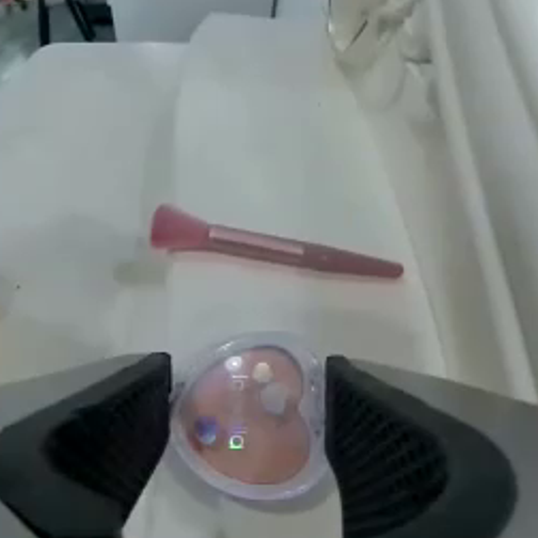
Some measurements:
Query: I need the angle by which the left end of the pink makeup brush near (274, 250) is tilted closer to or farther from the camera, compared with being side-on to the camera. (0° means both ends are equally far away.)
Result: Closer to the camera by 9°
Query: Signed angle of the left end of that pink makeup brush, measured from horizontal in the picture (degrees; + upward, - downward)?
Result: 10
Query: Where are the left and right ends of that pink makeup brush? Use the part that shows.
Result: (150, 226) and (402, 272)
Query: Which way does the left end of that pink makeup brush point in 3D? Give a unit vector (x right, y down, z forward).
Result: [-0.98, -0.17, -0.13]
